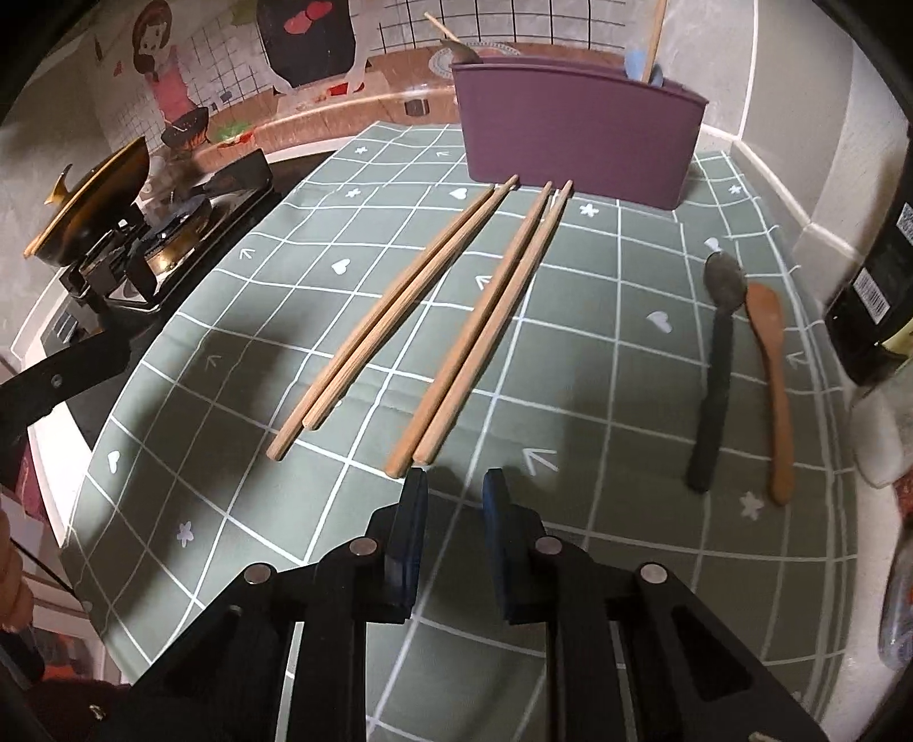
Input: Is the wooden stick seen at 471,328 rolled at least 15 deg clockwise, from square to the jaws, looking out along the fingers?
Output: yes
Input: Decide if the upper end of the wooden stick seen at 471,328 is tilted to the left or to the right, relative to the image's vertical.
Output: right
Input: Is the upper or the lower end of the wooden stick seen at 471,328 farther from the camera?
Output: upper
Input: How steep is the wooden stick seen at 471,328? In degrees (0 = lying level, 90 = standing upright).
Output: 0 deg
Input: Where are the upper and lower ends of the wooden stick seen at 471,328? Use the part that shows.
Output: 553,183 and 390,476
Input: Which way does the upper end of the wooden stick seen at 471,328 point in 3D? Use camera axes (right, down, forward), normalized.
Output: (0.41, -0.78, 0.47)
